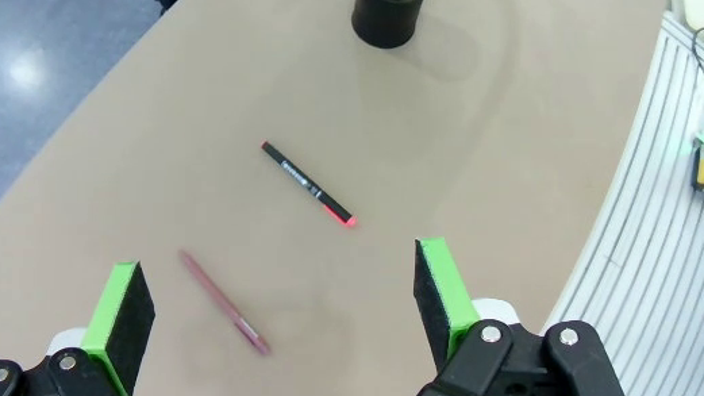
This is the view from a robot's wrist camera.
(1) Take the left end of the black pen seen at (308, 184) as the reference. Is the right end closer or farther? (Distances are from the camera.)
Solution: Closer
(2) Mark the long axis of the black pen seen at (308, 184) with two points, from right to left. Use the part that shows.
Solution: (354, 225) and (263, 143)
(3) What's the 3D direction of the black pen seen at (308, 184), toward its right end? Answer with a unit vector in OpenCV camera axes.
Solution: [0.75, 0.66, -0.09]
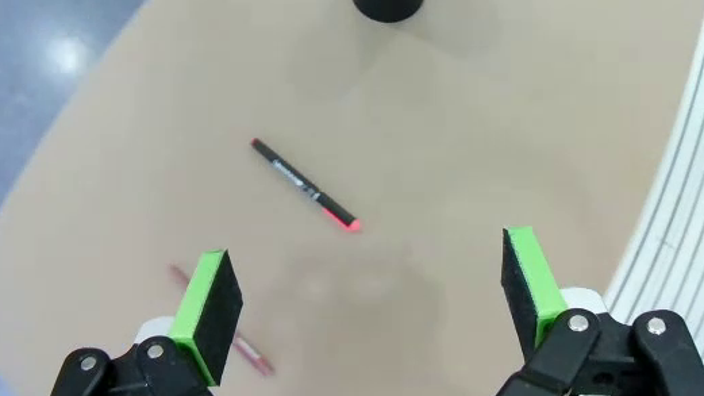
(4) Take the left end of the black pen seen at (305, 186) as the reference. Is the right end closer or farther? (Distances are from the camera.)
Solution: Closer
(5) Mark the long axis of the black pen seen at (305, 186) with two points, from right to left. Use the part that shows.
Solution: (359, 230) and (252, 140)
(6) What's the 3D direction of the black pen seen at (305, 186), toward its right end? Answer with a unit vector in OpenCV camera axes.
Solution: [0.77, 0.63, -0.12]
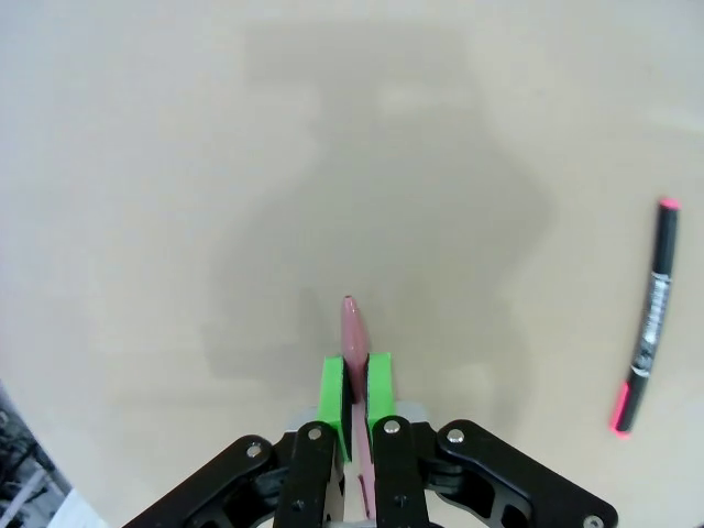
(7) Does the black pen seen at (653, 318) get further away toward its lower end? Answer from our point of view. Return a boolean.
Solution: True
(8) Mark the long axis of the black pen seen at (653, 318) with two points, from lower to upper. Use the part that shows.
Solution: (618, 434) and (671, 199)
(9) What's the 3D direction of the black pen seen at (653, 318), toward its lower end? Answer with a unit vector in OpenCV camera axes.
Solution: [0.11, 0.93, 0.34]
